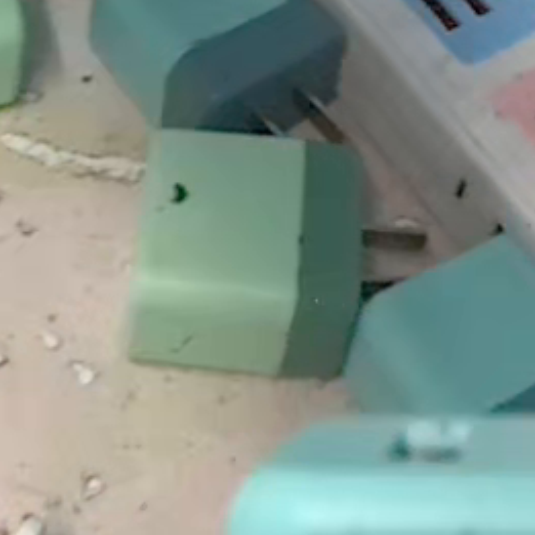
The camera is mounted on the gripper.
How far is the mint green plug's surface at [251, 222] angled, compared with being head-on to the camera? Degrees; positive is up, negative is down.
37
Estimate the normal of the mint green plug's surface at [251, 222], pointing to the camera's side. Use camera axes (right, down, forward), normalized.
x=0.11, y=-0.57, z=-0.81
